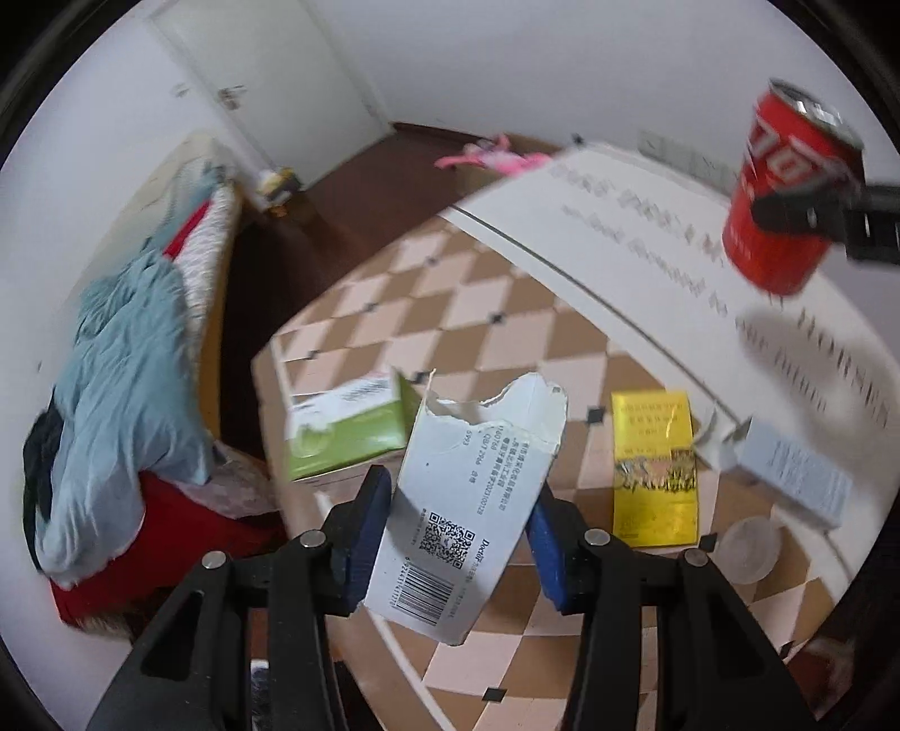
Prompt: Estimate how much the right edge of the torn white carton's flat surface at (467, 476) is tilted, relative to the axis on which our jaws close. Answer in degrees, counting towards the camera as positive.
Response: 19

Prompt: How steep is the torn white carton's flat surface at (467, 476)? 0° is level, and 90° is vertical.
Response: 28 degrees

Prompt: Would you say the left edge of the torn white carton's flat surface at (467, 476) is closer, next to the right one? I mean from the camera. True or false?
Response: false

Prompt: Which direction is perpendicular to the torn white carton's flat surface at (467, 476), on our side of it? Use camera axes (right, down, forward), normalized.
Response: (-0.32, -0.03, -0.95)

